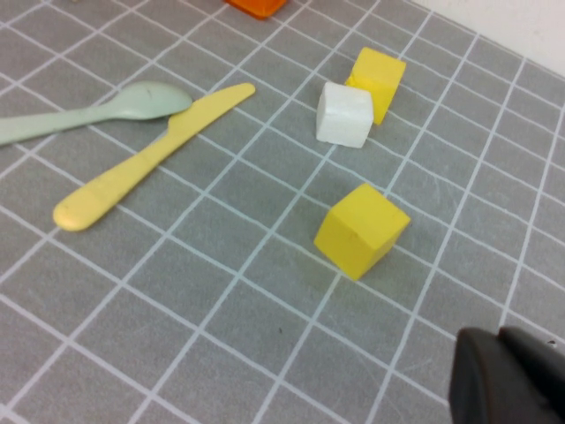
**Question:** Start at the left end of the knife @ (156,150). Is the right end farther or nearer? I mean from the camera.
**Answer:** farther

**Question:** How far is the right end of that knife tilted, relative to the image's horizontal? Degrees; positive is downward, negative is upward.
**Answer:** -39

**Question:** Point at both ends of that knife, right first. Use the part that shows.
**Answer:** (247,77) and (60,227)

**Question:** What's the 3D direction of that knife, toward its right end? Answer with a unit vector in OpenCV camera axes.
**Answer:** [0.48, -0.58, 0.65]

